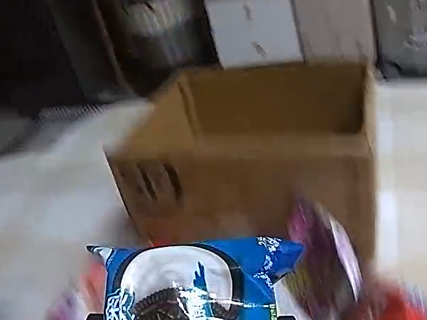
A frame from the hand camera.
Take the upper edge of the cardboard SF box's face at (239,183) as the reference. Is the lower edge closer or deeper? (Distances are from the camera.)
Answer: Deeper
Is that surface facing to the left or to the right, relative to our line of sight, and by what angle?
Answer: To the left by 21 degrees
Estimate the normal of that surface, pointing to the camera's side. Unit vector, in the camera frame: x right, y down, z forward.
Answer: [-0.35, 0.49, -0.80]
